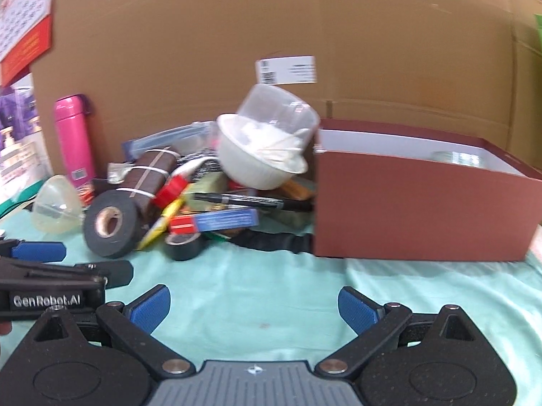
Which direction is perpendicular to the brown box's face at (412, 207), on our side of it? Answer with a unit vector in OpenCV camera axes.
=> [-0.16, 0.49, -0.85]
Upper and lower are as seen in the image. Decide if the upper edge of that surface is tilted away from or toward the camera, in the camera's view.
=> toward
